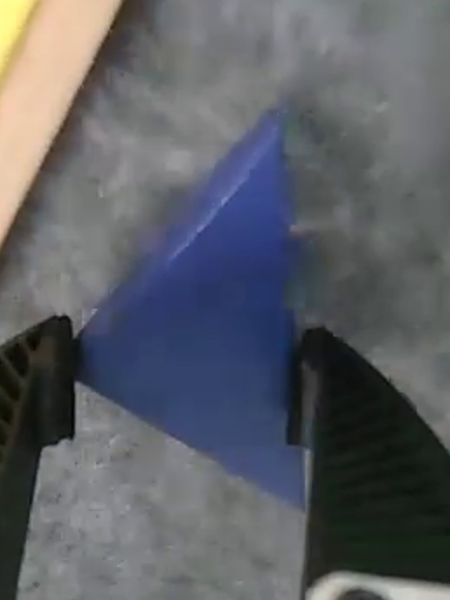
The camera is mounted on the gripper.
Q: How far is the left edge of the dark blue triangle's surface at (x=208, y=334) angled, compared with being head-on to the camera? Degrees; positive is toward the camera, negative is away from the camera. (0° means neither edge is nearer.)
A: 3
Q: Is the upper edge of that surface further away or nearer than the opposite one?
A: Nearer
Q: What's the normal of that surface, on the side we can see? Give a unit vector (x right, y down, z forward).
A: x=0.07, y=0.55, z=-0.83
